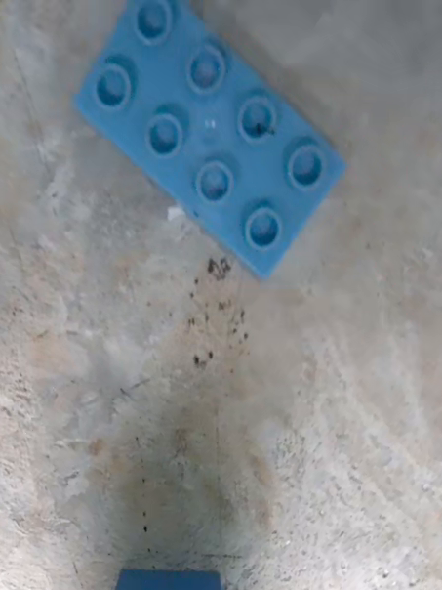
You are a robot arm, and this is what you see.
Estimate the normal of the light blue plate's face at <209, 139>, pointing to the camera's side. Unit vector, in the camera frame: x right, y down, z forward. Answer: x=0.03, y=-0.04, z=-1.00
